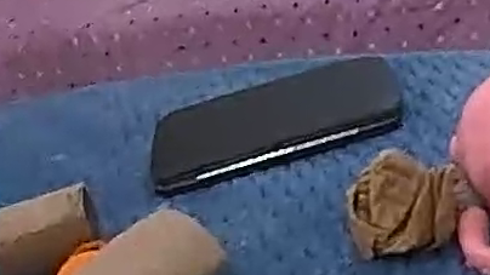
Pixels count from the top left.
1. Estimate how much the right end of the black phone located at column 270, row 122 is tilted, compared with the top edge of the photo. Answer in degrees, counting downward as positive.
-19
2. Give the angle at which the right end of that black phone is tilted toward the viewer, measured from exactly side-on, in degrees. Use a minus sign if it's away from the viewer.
-2
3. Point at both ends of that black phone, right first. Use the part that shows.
column 396, row 81 and column 147, row 168
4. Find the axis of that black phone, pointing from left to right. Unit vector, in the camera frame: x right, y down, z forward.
(0.95, -0.31, 0.00)
